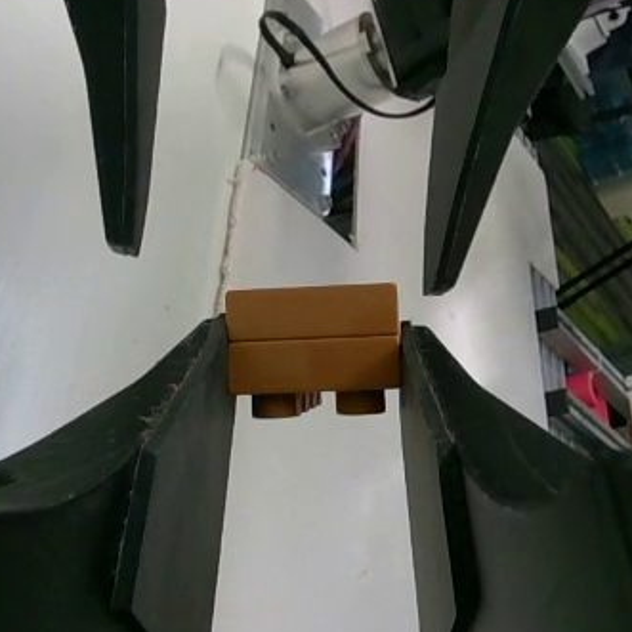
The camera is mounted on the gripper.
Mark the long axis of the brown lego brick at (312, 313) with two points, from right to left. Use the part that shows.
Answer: (397, 312) and (226, 314)
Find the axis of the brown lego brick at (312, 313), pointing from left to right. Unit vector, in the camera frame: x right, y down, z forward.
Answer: x=1.00, y=-0.01, z=-0.06
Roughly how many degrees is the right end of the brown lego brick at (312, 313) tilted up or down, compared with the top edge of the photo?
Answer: 1 deg up
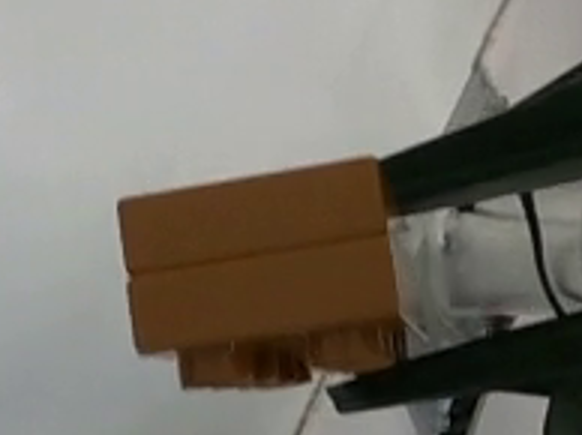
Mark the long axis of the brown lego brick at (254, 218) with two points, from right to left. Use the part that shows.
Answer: (386, 198) and (121, 237)
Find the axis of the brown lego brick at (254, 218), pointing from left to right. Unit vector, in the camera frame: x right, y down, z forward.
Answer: x=0.98, y=-0.15, z=-0.14
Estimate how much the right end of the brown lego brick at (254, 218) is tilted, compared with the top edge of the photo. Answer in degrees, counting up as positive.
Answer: 8
